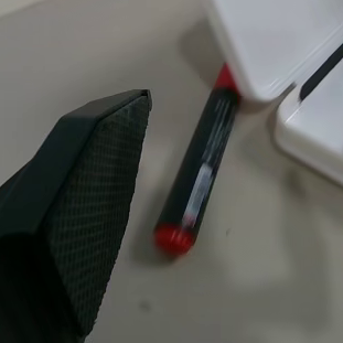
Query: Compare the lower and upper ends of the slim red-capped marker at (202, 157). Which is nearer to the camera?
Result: The lower end.
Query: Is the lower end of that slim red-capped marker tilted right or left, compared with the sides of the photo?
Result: Left.
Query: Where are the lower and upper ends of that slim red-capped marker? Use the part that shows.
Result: (167, 254) and (234, 68)
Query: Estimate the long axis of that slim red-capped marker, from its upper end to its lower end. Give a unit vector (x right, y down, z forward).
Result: [-0.31, 0.78, -0.55]
